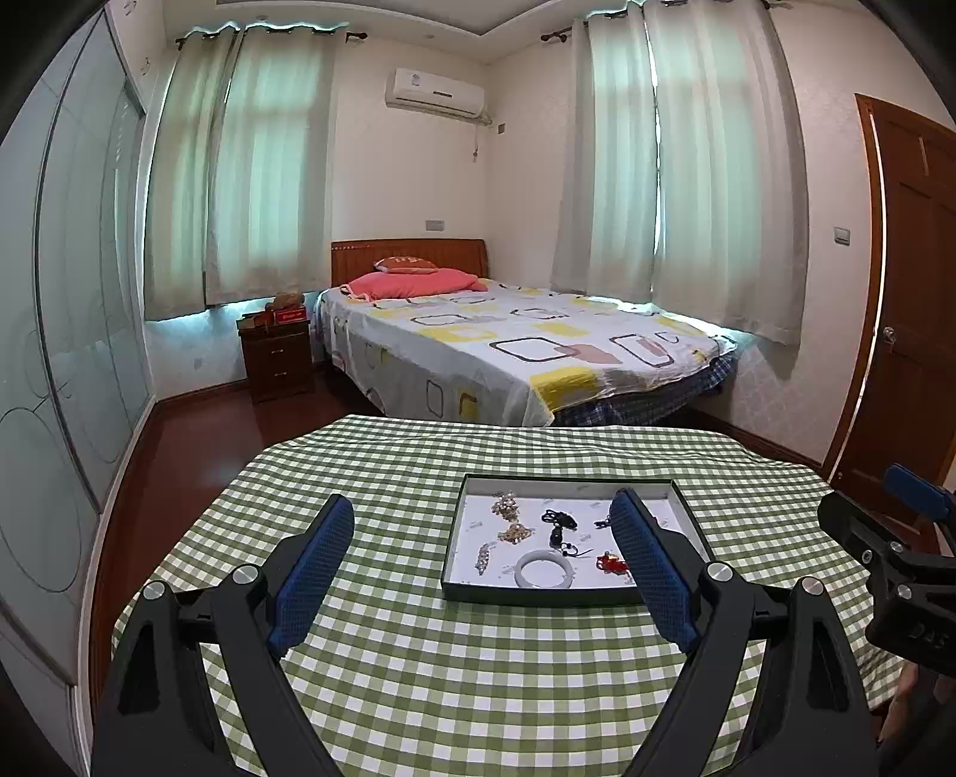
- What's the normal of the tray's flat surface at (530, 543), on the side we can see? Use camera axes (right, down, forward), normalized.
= [0.01, -0.93, -0.37]
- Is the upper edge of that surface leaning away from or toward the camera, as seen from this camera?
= away from the camera
